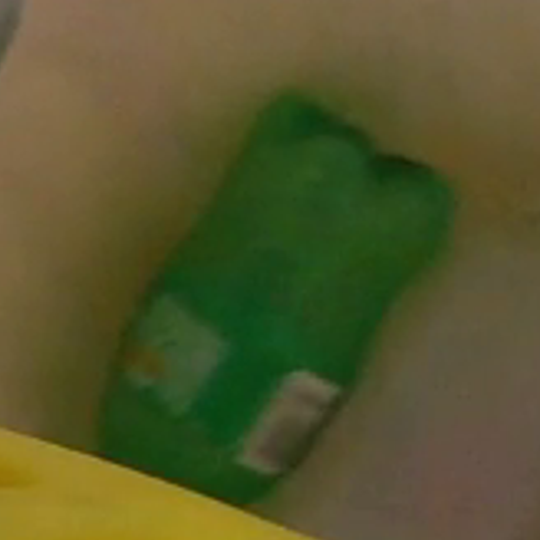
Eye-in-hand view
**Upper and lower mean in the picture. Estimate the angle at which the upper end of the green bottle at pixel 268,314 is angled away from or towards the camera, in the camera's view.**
6° away.

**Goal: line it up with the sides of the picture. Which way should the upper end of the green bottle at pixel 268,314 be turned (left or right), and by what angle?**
Turn it 31° left.

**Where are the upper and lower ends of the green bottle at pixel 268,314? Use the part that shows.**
377,135 and 159,493

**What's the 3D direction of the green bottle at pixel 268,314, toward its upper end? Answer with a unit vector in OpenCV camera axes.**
[0.51, -0.85, 0.12]

